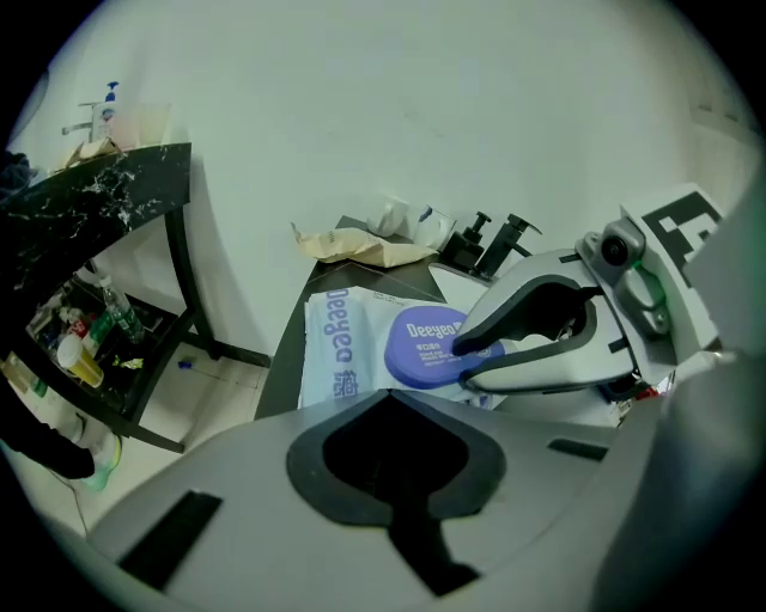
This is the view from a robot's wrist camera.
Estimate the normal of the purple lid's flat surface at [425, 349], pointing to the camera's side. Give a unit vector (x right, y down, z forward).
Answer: (0.24, -0.75, -0.62)
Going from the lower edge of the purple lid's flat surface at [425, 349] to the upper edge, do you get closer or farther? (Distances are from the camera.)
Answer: Farther
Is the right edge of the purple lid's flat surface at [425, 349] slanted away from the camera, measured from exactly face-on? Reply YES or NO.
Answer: YES
